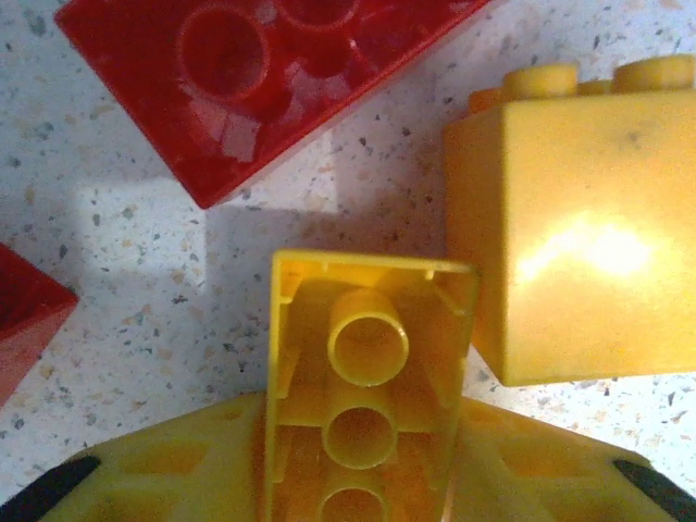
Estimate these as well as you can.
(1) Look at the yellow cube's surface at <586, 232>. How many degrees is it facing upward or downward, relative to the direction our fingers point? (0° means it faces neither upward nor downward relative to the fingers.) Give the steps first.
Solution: Normal (right, down, forward): [0.00, 0.20, -0.98]
Fingers: [0.02, -0.46, 0.89]
Result: 16 degrees up
